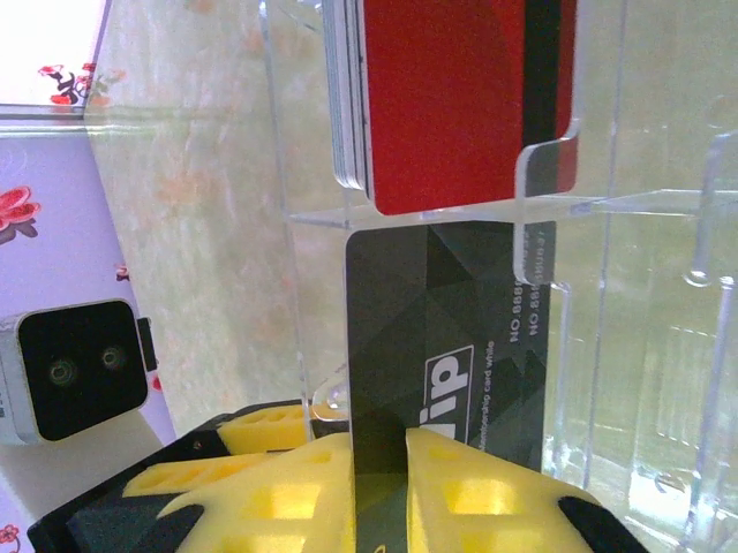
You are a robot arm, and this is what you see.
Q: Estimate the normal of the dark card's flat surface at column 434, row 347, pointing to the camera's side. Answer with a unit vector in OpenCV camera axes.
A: (0.51, 0.15, -0.85)
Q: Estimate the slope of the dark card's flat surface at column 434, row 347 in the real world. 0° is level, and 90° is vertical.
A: 79°.
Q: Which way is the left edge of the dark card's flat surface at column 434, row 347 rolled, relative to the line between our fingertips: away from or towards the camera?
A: Towards.
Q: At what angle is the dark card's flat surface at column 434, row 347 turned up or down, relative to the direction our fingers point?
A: 14° up.
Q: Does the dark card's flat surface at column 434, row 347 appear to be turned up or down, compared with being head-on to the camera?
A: Down.
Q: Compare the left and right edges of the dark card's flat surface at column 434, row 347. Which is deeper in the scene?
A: Right.
